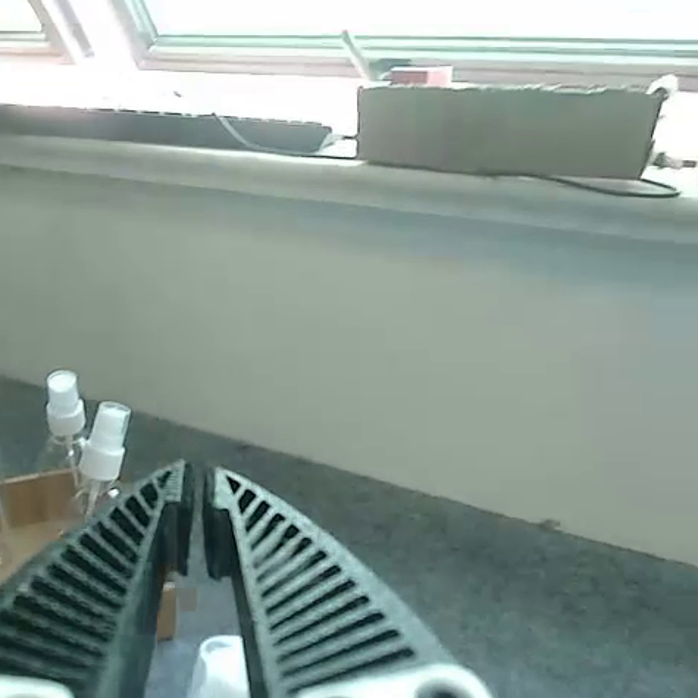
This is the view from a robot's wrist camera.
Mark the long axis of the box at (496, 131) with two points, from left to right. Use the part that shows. (356, 124) and (654, 139)
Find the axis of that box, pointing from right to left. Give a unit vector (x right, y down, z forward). [-0.91, -0.21, 0.35]
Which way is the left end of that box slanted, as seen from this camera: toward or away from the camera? Away from the camera.
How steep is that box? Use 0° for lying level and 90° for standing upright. 1 degree.
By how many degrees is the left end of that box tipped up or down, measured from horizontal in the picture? 3 degrees up.
